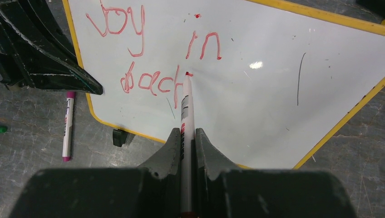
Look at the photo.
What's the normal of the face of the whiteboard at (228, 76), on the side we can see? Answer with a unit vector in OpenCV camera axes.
(-0.23, 0.64, -0.73)
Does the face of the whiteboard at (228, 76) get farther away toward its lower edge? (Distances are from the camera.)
yep
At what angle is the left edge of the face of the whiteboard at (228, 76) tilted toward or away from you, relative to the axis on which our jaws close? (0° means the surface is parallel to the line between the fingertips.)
away by 13°
